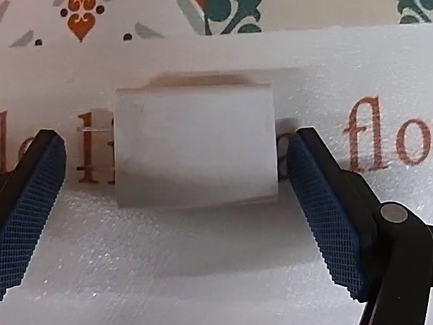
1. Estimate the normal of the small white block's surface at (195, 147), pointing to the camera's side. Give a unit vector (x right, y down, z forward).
(0.01, 0.08, -1.00)
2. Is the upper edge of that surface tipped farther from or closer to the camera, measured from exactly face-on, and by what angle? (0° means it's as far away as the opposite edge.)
closer by 2 degrees
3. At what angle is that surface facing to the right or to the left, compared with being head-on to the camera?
left by 3 degrees
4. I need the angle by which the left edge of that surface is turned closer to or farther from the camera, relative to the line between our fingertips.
farther by 6 degrees
